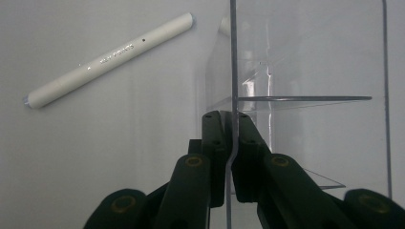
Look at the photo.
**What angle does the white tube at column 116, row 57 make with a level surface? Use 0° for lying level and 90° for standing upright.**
1°

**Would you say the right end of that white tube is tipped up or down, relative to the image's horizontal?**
up

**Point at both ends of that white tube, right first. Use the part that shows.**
column 193, row 17 and column 26, row 105

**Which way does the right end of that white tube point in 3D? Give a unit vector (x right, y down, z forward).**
(0.84, -0.52, 0.16)

